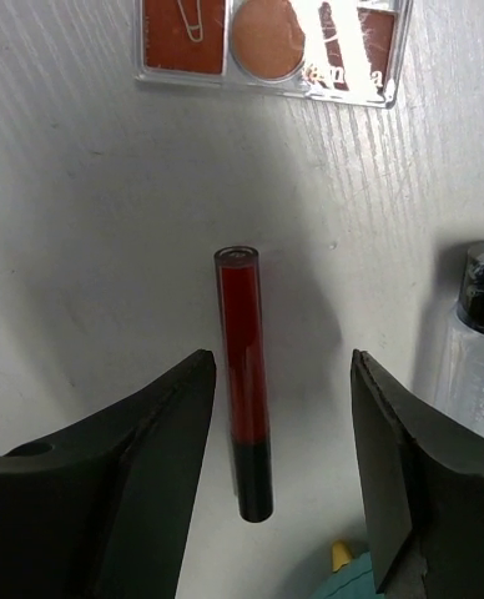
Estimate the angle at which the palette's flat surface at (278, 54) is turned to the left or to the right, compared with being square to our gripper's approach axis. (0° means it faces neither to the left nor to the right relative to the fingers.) right by 9 deg
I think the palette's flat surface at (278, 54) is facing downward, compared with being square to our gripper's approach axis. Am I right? no
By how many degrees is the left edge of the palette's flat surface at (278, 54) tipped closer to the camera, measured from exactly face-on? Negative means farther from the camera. 5
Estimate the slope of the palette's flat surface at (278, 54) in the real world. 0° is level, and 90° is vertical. 1 deg
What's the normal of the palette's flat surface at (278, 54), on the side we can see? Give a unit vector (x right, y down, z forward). [0.02, 0.42, -0.91]
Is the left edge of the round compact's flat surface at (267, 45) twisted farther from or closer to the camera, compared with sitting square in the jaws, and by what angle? closer by 7 deg
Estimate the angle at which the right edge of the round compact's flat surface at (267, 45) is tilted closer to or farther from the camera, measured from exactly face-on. farther by 3 deg
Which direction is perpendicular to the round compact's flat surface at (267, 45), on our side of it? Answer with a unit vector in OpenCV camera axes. [0.01, 0.42, -0.91]
